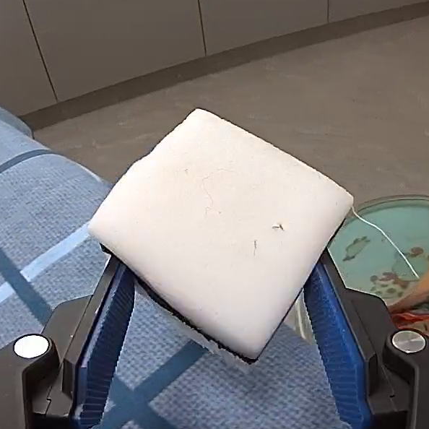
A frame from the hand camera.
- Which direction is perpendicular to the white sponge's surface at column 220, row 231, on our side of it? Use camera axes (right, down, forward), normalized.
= x=0.01, y=-0.48, z=-0.87
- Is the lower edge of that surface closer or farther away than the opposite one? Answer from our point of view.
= closer
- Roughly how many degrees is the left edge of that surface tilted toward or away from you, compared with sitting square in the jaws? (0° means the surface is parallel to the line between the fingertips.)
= 0 degrees
